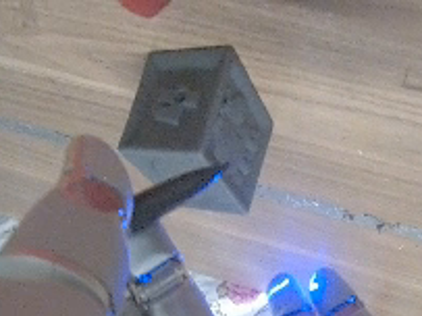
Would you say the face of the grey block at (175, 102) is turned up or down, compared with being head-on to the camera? up
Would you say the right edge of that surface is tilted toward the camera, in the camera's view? yes
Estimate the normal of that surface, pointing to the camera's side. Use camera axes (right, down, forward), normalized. (-0.48, -0.52, -0.71)
